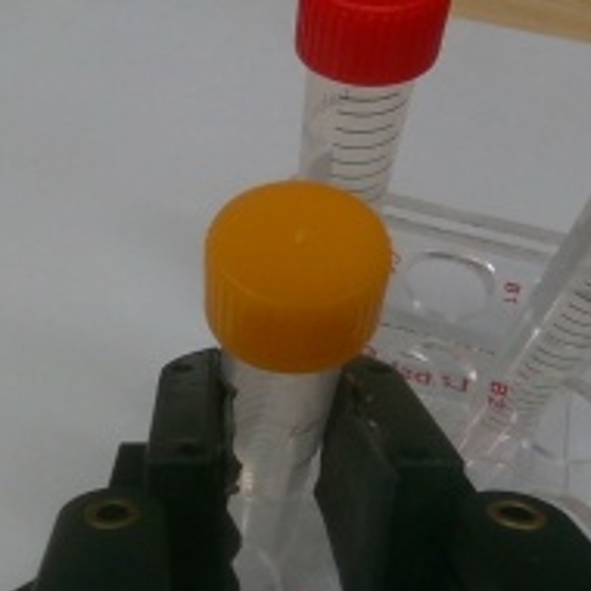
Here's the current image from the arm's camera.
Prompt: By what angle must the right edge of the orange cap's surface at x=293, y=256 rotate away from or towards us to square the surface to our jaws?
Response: Turn it 2° away from us

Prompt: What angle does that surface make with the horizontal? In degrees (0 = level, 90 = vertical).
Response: 1°

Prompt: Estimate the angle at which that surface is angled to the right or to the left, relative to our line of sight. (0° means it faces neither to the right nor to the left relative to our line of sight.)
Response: 5° right

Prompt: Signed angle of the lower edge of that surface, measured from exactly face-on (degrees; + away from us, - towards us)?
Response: -41

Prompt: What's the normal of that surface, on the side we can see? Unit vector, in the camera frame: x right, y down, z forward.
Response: (0.08, -0.61, -0.79)

